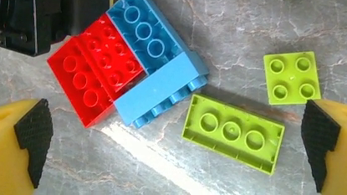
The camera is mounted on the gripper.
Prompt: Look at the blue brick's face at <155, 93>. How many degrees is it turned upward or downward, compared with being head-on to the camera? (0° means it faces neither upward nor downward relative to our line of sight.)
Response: 7° downward

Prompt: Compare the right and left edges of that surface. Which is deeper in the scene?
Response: the left edge

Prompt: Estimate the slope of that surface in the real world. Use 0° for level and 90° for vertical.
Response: 1°

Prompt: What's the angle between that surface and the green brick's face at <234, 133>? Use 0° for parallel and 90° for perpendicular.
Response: 1°

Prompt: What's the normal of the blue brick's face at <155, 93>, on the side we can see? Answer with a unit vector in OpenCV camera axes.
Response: [-0.31, 0.13, -0.94]

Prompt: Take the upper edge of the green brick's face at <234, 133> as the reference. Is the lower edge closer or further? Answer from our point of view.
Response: further

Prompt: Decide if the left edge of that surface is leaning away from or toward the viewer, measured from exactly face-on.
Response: away from the viewer

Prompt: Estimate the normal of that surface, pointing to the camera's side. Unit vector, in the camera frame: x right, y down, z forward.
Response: [-0.32, 0.15, -0.94]

